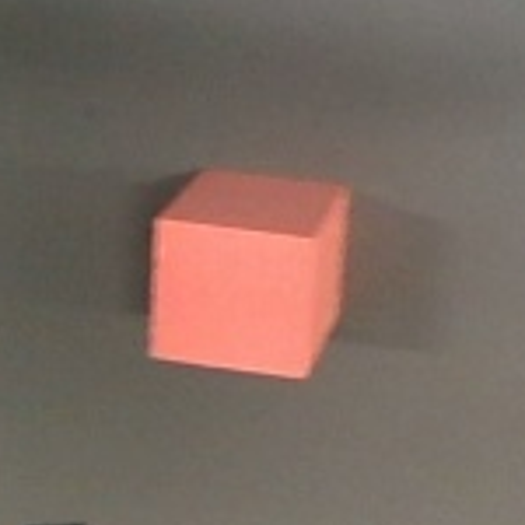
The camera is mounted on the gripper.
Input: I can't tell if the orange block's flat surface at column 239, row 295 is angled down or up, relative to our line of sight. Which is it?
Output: down
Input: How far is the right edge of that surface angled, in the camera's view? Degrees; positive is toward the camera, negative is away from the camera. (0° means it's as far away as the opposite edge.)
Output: 17
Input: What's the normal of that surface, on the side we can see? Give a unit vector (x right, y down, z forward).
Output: x=-0.26, y=0.37, z=-0.89
